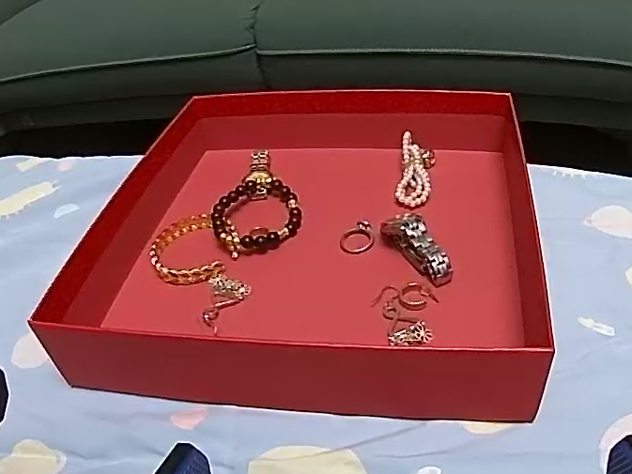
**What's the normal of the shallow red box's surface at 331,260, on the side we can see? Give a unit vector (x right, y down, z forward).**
x=-0.12, y=-0.77, z=-0.62

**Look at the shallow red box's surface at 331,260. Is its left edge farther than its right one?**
yes

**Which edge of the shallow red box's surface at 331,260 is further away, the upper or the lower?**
upper

